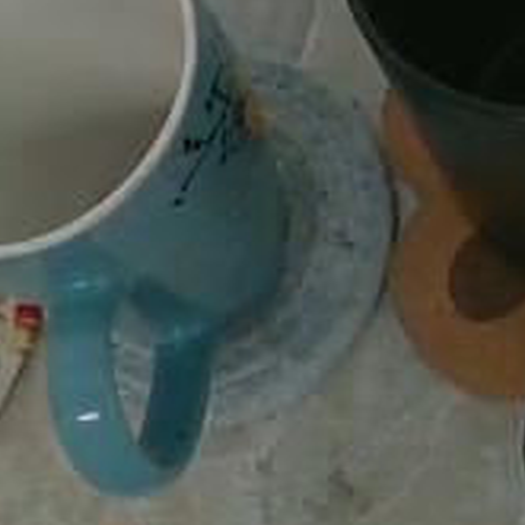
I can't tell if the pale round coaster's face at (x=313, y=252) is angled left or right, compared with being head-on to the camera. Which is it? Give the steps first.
Normal (right, down, forward): [-0.32, -0.34, -0.88]
Result: Left
